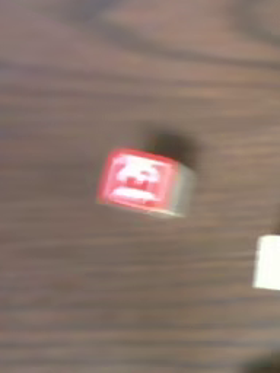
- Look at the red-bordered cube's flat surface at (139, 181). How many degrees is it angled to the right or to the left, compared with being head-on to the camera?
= 24 degrees to the left
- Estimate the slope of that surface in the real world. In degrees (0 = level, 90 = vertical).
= 3 degrees
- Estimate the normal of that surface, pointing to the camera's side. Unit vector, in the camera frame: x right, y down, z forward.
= (-0.40, -0.13, -0.90)
